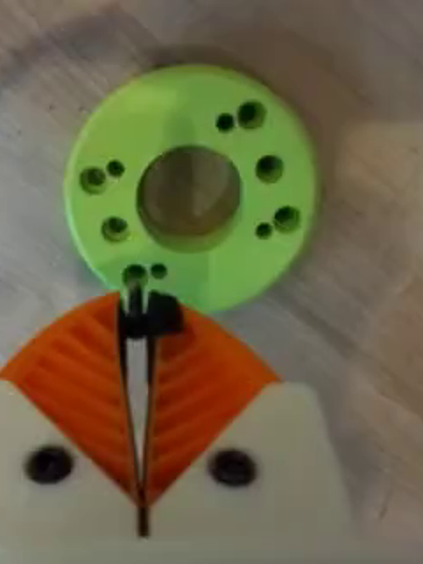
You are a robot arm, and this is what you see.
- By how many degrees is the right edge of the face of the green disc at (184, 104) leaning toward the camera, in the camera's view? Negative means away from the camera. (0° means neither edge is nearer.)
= -2
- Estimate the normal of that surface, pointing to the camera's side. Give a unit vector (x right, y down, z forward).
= (0.07, 0.29, -0.95)
